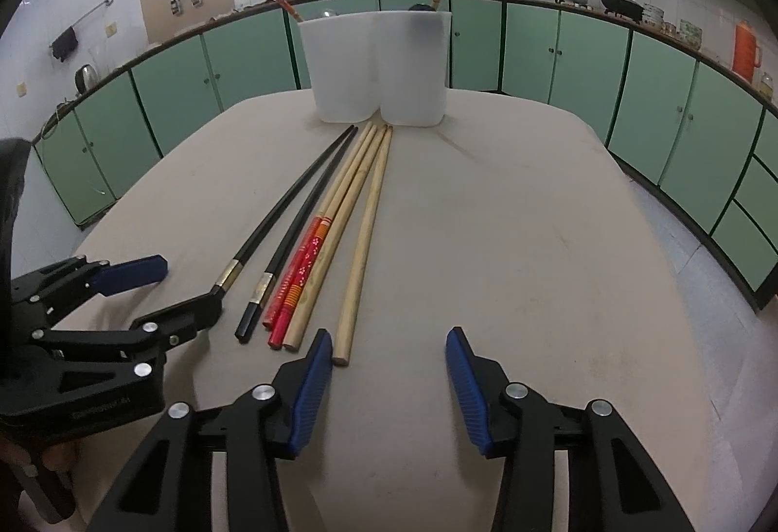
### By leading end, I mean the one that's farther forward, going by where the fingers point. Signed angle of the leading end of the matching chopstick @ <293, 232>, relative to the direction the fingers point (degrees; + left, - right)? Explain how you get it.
Ends: upper <357, 128>; lower <239, 342>
Axis, lower to upper (right, down, forward): x=0.16, y=-0.74, z=0.65
Fingers: x=0.00, y=-0.28, z=0.96
Result: -11

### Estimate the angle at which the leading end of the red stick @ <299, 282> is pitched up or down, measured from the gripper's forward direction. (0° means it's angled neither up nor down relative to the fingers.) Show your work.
Ends: upper <328, 218>; lower <272, 348>
Axis, lower to upper (right, down, forward): x=0.17, y=-0.75, z=0.64
Fingers: x=0.00, y=-0.28, z=0.96
Result: up by 33°

